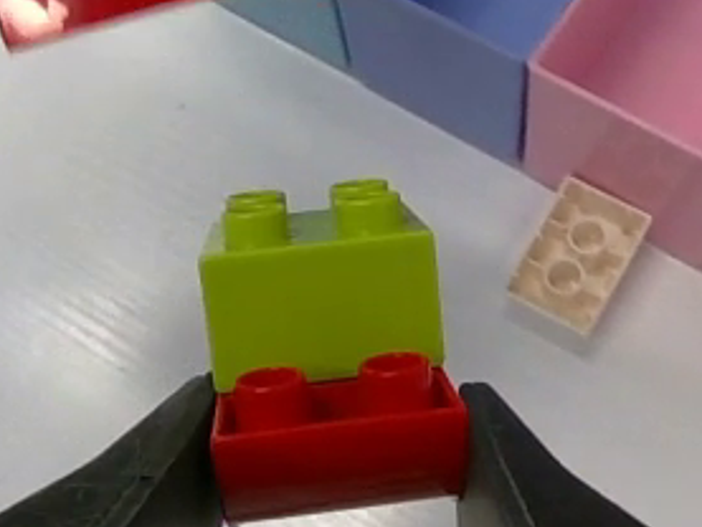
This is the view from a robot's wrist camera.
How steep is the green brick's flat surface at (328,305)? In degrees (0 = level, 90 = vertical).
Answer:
28 degrees
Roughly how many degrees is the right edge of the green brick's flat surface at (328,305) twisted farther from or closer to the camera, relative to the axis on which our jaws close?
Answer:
5 degrees farther
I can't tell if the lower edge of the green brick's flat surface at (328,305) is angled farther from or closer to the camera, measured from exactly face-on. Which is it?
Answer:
farther
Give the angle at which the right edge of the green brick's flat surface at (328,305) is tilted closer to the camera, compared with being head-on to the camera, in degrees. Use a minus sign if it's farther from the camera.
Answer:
-2
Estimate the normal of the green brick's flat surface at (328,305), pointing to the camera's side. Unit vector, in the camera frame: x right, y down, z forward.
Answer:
x=0.05, y=0.10, z=-0.99
